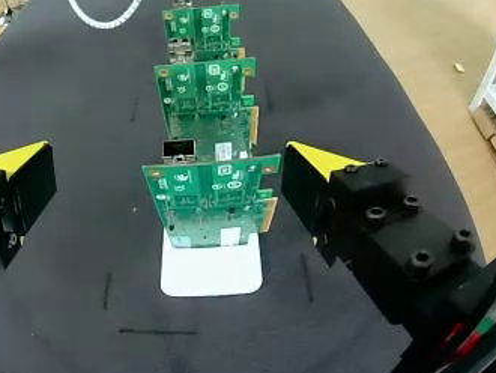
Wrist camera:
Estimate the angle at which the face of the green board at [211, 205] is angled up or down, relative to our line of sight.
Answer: 63° down.
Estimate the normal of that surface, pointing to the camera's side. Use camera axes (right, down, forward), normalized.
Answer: [0.12, 0.86, -0.50]
